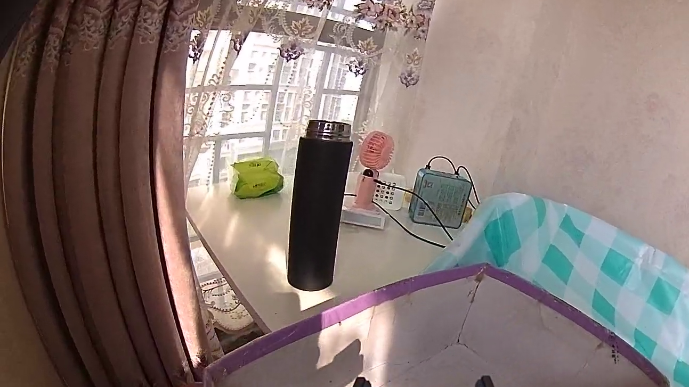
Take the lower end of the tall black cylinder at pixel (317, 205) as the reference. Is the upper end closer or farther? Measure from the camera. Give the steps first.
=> Ends: upper (331, 121); lower (309, 290)
Axis, lower to upper (right, down, forward): [0.14, -0.96, -0.25]
Result: Closer
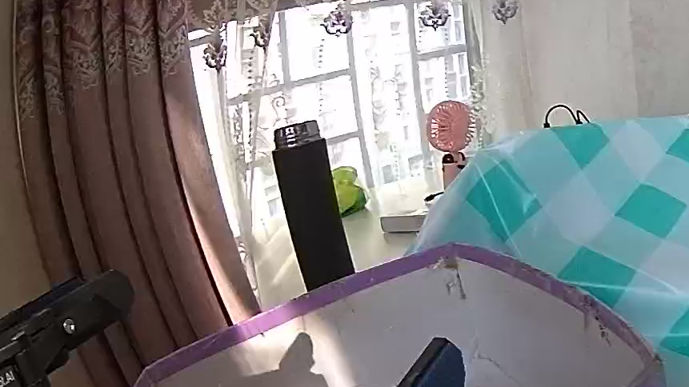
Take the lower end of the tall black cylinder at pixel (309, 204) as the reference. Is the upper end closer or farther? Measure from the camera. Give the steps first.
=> Ends: upper (293, 123); lower (331, 284)
Axis, lower to upper (right, down, forward): [-0.22, -0.96, -0.20]
Result: Closer
